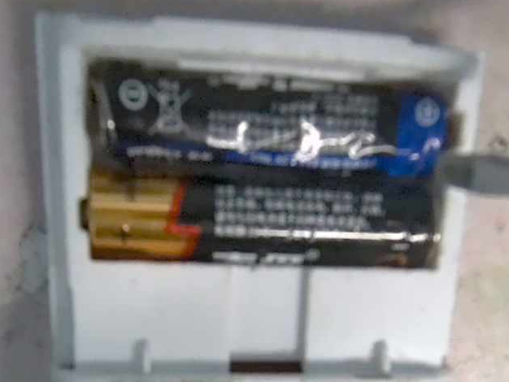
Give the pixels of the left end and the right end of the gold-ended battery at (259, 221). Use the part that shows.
(81, 213) and (439, 230)

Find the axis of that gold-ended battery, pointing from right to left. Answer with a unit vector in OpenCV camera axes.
(-0.98, -0.05, -0.17)

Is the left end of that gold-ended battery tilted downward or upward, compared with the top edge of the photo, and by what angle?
3 deg up.

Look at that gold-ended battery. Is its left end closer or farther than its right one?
Closer.

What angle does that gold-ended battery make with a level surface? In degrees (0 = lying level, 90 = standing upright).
1 deg.

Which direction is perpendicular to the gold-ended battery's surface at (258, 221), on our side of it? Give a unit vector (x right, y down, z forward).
(0.18, -0.10, -0.98)

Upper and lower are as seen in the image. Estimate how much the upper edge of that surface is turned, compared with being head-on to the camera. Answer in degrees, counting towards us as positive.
-3

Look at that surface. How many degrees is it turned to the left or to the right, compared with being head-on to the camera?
11 deg right.

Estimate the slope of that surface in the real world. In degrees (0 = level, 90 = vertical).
4 deg.

